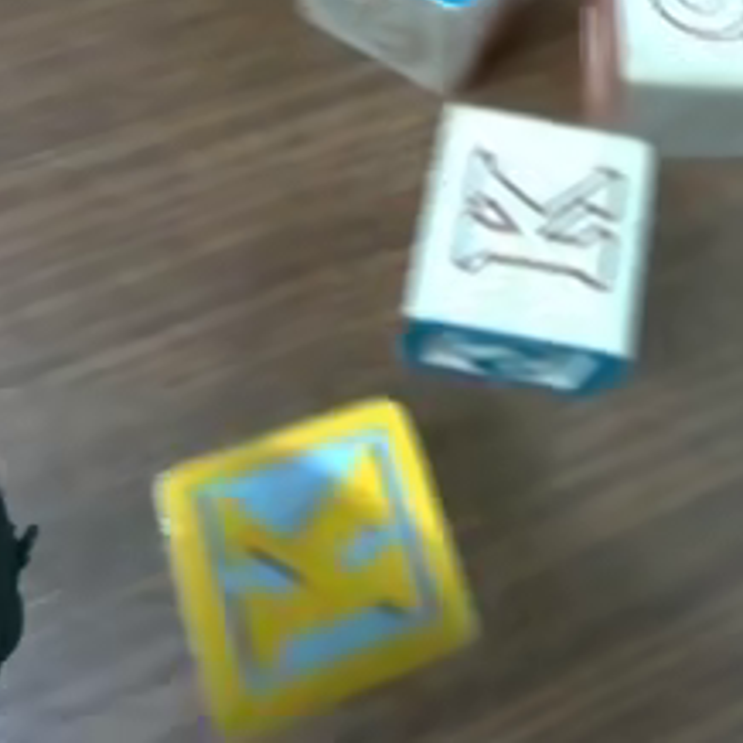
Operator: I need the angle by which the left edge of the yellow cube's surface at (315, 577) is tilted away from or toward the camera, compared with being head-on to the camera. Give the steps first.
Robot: Normal (right, down, forward): (0.00, -0.15, -0.99)
Result: 3° away from the camera
